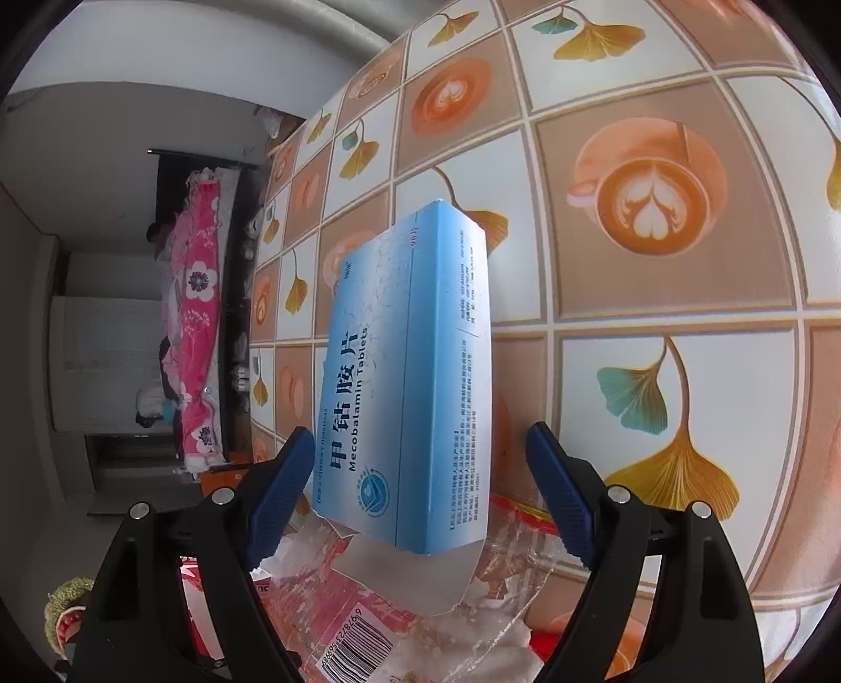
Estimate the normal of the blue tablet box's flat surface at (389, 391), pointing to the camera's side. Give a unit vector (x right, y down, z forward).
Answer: [-0.67, -0.25, -0.70]
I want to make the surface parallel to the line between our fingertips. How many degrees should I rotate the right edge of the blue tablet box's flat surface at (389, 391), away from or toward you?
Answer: Turn it away from me by 42 deg
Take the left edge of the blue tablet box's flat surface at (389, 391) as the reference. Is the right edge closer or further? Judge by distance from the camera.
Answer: Closer
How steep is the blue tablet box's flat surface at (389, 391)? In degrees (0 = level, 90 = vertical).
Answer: 12 deg
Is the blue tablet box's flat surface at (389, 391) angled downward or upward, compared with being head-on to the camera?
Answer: Upward
